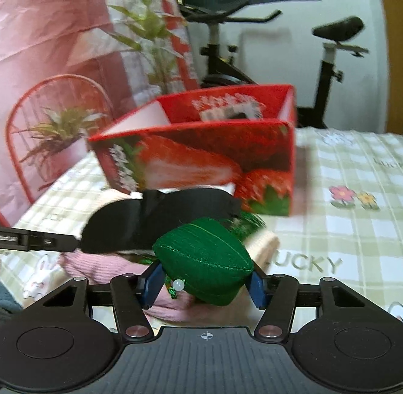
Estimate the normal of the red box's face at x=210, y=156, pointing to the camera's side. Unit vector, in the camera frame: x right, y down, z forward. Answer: x=-0.37, y=0.61, z=-0.70
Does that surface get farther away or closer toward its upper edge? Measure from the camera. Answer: Closer
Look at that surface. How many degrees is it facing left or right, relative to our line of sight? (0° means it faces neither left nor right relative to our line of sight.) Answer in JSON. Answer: {"direction": "left", "degrees": 23}
